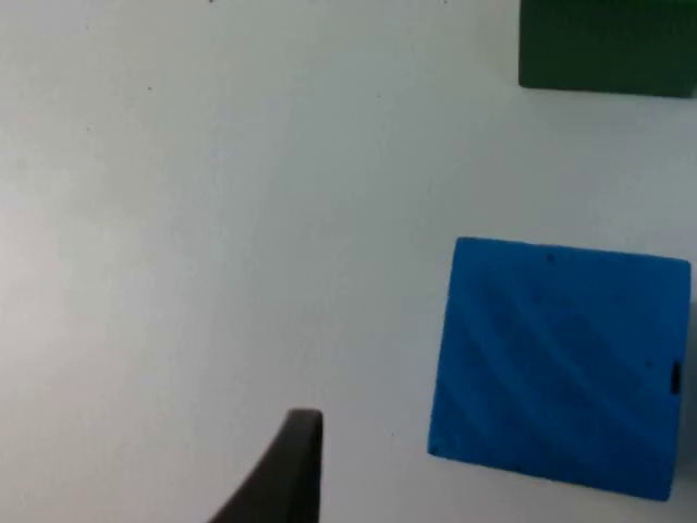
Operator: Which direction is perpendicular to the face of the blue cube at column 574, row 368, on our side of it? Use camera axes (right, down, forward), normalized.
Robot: x=-0.25, y=-0.23, z=-0.94
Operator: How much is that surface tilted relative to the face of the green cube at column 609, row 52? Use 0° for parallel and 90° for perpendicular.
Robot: 86 deg
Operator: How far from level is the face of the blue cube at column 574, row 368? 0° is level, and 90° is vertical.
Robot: 1 deg
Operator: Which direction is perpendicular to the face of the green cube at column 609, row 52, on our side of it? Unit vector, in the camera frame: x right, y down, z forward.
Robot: x=-0.23, y=0.94, z=-0.25
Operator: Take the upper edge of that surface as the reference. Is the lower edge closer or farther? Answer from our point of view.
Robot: Farther
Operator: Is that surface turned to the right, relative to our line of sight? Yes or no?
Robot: No
